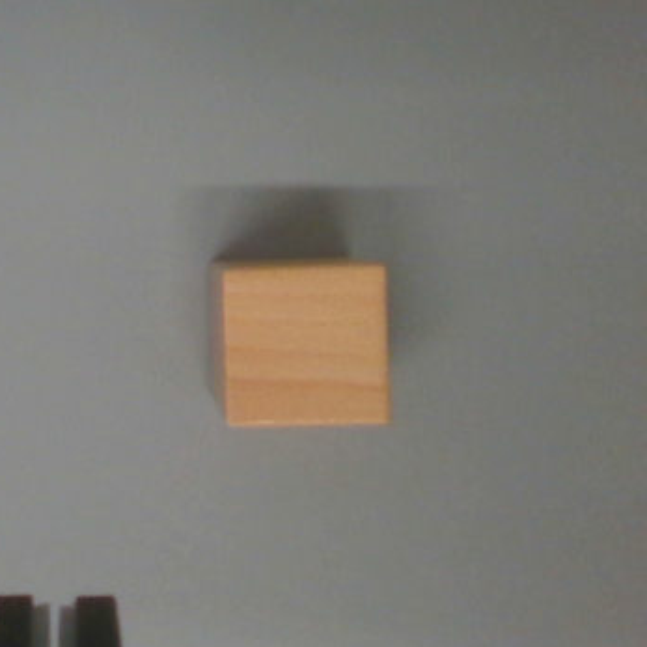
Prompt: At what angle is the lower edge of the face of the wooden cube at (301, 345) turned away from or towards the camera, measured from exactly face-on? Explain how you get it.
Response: Normal (right, down, forward): [0.18, 0.10, -0.98]
Result: away from the camera by 7 degrees

